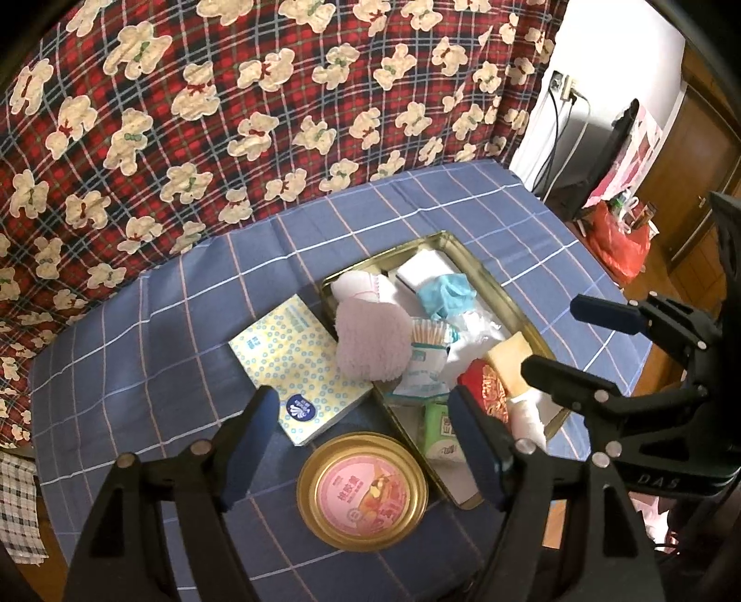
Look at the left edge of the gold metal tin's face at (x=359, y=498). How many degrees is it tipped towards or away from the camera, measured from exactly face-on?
towards by 1°
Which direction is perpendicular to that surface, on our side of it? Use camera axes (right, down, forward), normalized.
[0.06, -0.55, -0.84]
